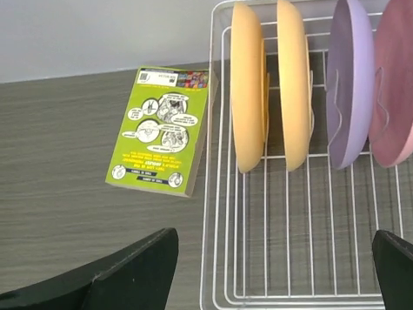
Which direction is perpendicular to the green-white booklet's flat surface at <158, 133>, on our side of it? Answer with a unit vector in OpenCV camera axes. (-0.31, -0.33, -0.89)
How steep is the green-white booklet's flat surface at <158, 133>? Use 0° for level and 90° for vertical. 1°
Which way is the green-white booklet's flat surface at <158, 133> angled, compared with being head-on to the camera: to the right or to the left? To the left
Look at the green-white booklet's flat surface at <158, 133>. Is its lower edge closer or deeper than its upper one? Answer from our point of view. Closer
